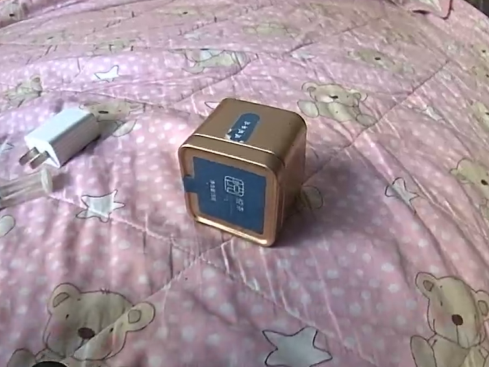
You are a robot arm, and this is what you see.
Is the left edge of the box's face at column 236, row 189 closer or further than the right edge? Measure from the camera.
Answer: Further.
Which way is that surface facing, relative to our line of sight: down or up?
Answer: Down.
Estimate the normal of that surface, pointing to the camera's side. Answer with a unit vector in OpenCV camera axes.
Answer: (-0.38, 0.56, -0.74)
